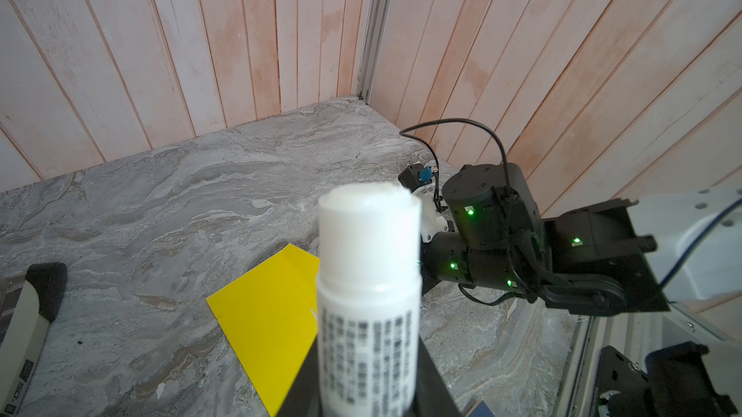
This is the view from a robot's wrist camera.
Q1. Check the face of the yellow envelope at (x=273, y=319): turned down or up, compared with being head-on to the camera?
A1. Up

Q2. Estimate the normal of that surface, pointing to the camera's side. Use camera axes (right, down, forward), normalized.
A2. (0.19, -0.65, -0.74)

